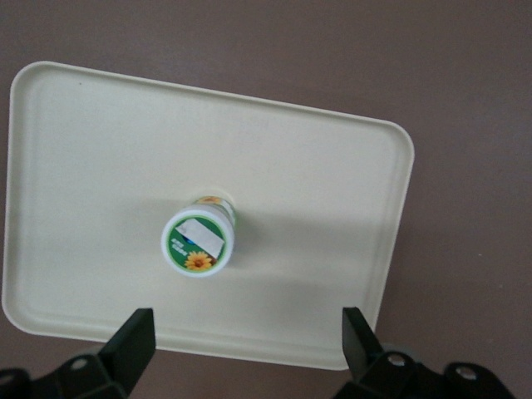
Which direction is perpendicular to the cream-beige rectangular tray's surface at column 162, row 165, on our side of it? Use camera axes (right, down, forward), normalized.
x=0.04, y=0.15, z=-0.99

